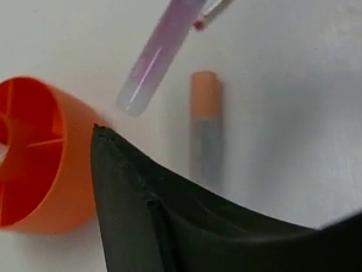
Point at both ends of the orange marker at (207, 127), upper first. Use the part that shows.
(207, 71) and (206, 185)
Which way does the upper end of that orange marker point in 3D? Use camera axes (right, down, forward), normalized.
[0.04, -0.99, 0.14]
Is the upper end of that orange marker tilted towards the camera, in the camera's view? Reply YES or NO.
NO
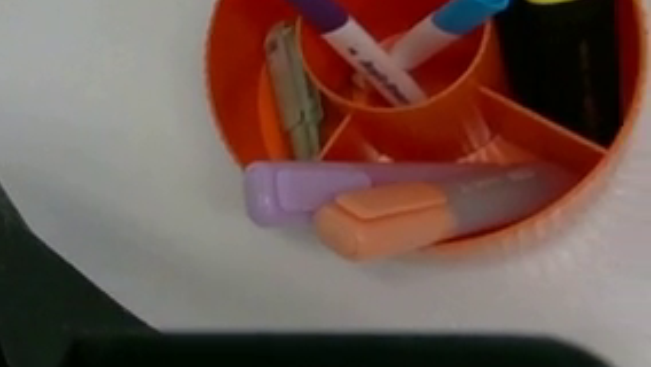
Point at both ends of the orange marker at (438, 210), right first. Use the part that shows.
(573, 181) and (317, 236)
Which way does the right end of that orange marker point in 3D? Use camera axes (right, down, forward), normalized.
[0.72, -0.16, 0.67]
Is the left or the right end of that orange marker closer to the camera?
left
